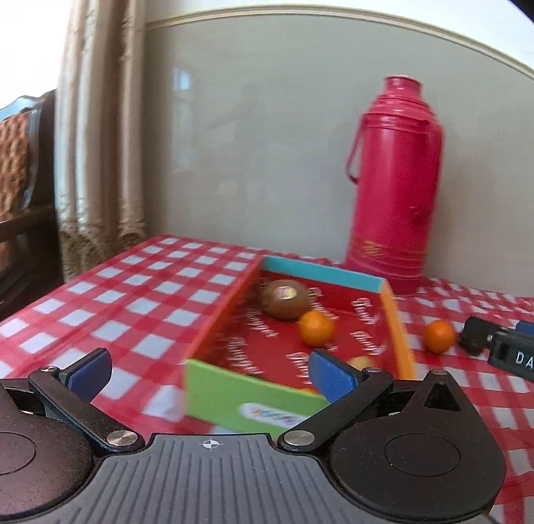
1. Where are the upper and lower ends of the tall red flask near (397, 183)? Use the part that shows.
(397, 75) and (381, 290)
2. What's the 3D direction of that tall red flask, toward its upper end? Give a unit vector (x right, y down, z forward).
(0.07, -0.95, -0.31)
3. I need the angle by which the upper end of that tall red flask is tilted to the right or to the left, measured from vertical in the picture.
right by 4°
